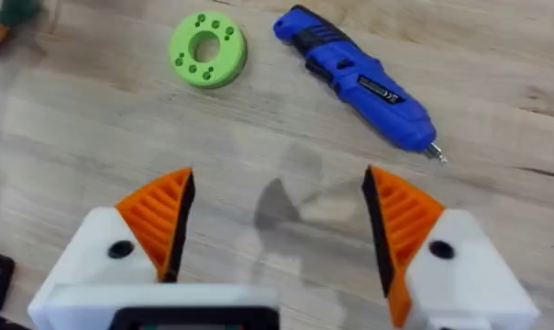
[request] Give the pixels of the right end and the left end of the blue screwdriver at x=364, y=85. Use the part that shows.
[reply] x=445, y=163 and x=285, y=10
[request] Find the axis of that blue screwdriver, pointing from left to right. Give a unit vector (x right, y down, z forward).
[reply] x=0.66, y=0.73, z=-0.19
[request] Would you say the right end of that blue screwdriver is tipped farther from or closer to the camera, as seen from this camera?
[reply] closer to the camera
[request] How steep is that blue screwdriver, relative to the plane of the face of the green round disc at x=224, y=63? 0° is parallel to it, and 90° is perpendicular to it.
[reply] 3 degrees
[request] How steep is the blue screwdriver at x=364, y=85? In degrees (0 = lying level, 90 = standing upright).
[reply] 3 degrees
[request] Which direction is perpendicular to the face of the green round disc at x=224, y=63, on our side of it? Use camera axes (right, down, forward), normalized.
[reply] x=-0.14, y=-0.06, z=-0.99
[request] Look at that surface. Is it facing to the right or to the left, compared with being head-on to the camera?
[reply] to the left
